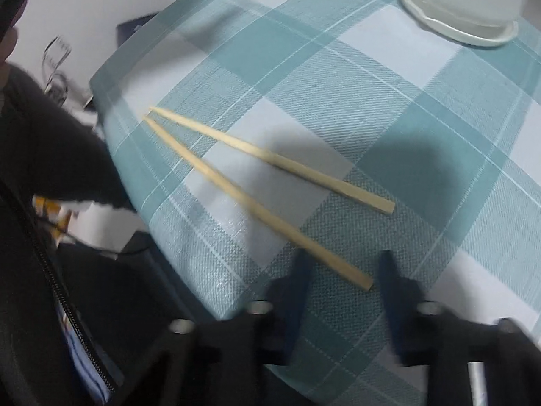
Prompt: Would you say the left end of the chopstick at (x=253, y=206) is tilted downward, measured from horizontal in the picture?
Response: No.

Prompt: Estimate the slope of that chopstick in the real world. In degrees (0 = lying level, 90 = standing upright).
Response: 0°.

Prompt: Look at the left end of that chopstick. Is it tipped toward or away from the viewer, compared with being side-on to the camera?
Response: Away from the viewer.

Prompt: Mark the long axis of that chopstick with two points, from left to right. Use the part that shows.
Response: (x=144, y=117) and (x=371, y=285)

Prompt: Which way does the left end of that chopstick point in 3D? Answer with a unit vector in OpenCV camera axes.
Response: [-0.78, -0.54, 0.31]

